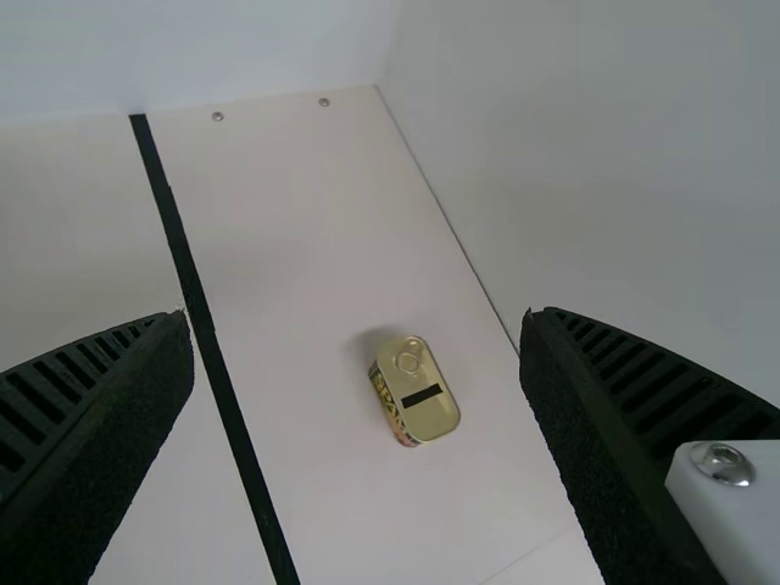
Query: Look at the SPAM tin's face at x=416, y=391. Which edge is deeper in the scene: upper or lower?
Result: upper
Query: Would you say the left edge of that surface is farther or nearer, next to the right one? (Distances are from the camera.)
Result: nearer
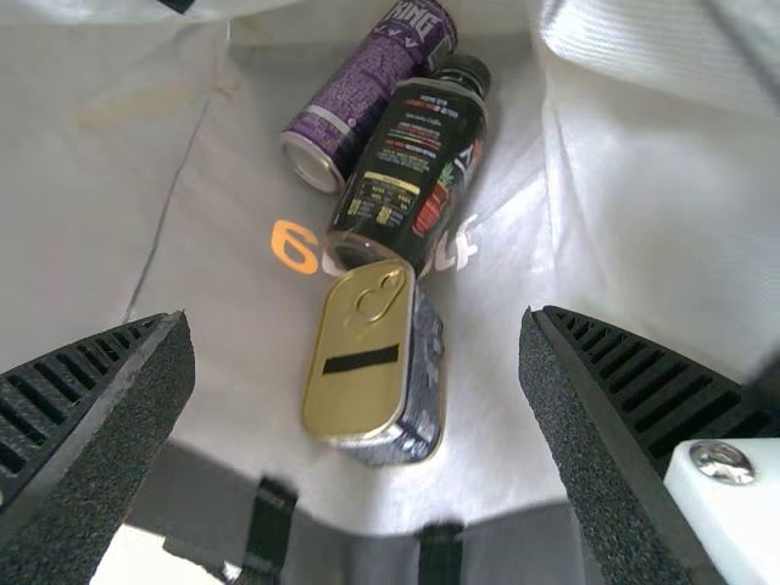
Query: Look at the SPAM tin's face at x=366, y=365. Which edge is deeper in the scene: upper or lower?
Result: upper
